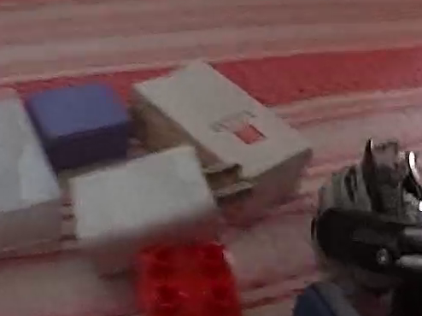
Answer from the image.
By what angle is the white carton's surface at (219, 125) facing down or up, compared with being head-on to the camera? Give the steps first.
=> Normal (right, down, forward): (0.10, -0.76, -0.64)
Result: up by 54 degrees
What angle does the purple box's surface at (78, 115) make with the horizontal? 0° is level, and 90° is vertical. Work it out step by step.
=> Normal (right, down, forward): (0.16, -0.76, -0.63)
Up: (0.14, -0.76, -0.63)
Result: 1 degree
